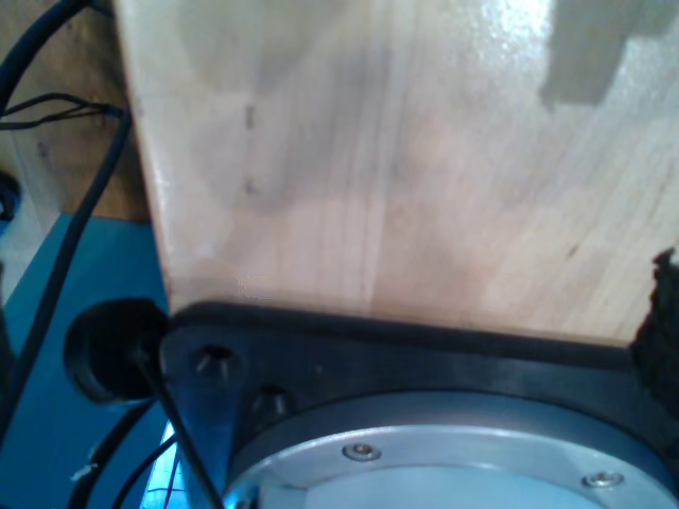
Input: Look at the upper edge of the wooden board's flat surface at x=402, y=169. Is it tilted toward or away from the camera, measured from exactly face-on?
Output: Toward the camera.
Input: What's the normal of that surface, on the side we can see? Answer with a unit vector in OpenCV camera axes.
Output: [-0.08, 0.68, -0.73]
